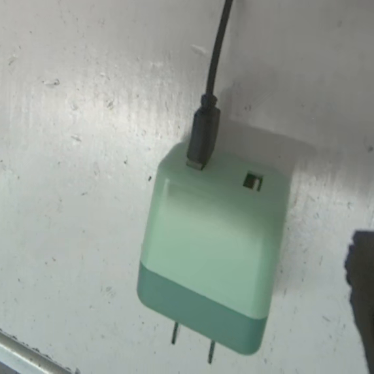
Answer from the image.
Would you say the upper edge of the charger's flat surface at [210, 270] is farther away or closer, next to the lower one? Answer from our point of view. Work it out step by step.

Normal (right, down, forward): (-0.21, 0.41, -0.89)
Result: closer

